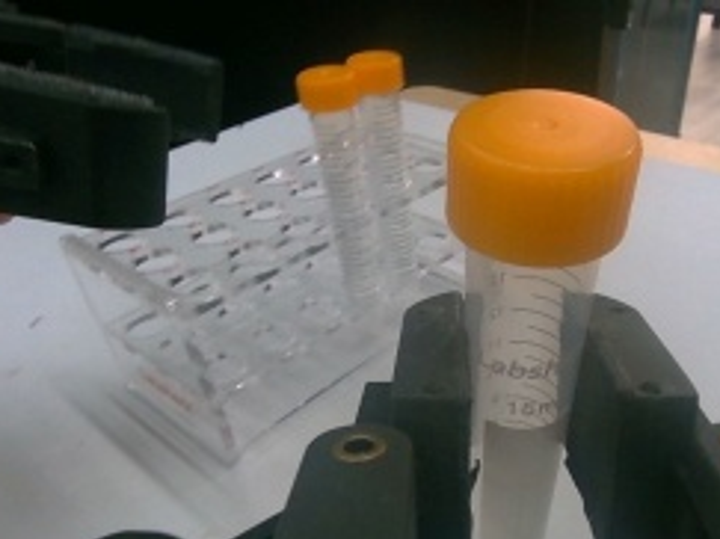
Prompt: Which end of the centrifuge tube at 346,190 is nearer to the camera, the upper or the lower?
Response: Upper.

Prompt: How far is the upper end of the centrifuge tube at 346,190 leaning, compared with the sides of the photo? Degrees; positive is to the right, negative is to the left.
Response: -10

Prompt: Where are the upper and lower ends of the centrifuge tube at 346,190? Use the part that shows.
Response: 323,65 and 367,305

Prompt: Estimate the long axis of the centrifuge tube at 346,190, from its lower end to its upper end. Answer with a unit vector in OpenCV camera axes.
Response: (-0.15, -0.83, -0.54)

